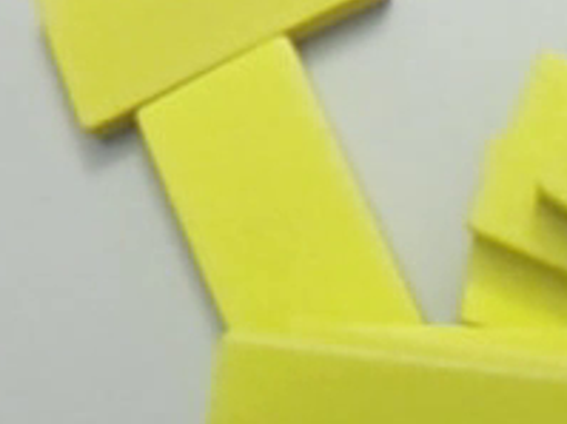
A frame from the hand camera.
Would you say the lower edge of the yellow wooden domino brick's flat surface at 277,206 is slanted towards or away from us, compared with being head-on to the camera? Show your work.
Normal (right, down, forward): [-0.24, -0.17, -0.96]
Result: Towards us
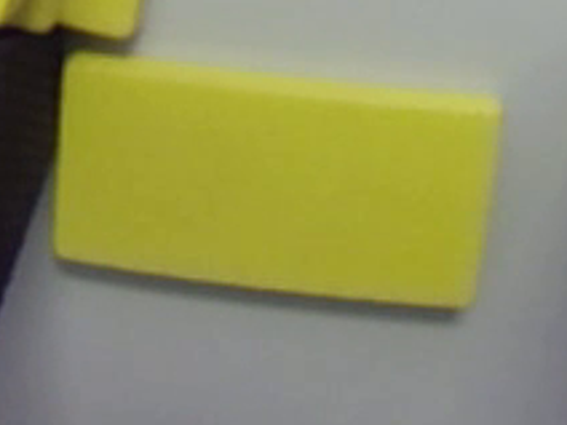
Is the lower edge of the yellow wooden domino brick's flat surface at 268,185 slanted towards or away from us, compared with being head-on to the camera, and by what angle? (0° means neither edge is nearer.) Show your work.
Normal (right, down, forward): [-0.10, 0.39, -0.92]
Result: 22 deg away from us
